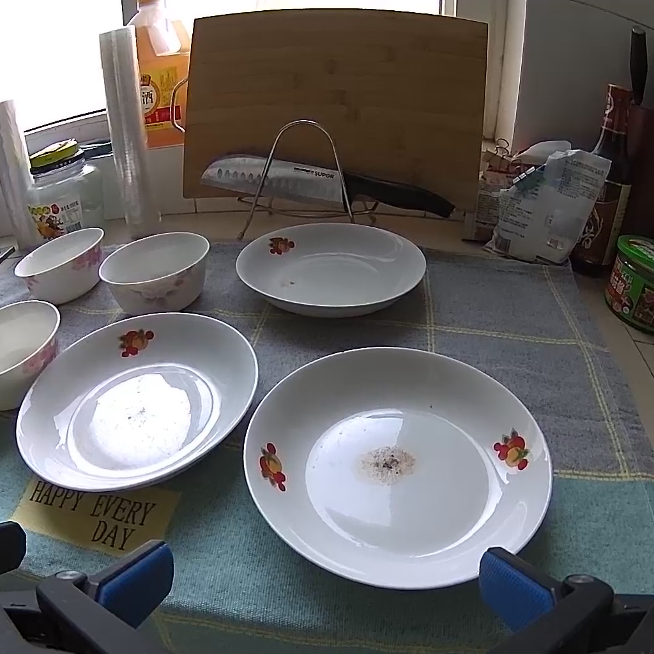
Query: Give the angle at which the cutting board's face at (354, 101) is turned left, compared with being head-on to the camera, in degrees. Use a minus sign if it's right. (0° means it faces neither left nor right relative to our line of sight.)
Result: 3
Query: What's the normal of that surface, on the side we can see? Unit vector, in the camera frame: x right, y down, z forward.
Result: [-0.10, 0.26, -0.96]
